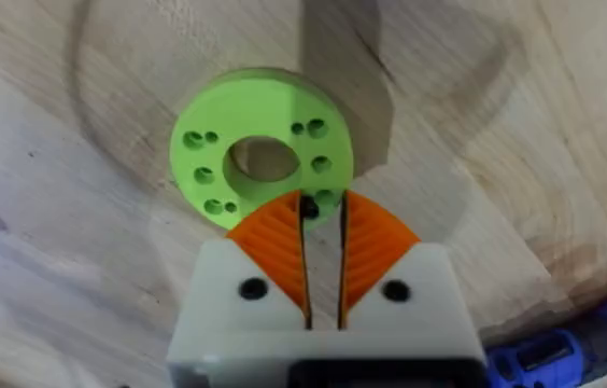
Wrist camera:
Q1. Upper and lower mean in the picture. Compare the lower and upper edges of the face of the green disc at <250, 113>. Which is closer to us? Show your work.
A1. Normal (right, down, forward): [-0.01, 0.56, -0.83]
Result: upper

